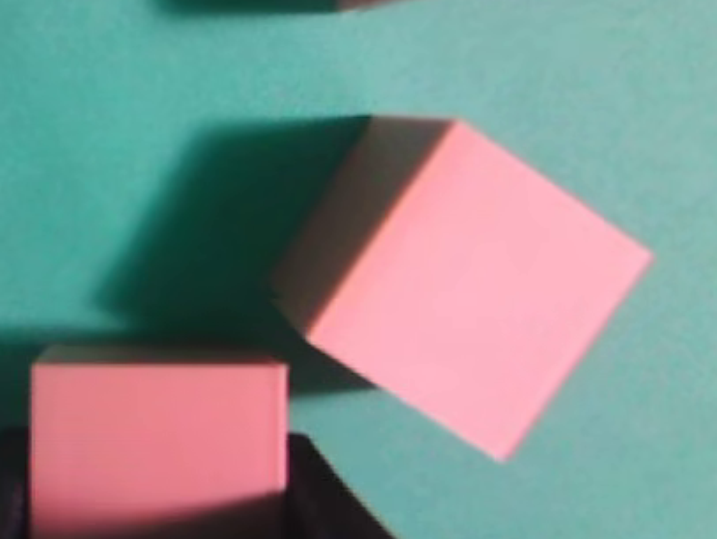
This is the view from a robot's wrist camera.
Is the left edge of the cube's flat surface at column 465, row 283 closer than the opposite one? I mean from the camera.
Yes.
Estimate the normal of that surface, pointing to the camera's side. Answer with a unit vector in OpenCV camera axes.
[0.27, 0.20, -0.94]
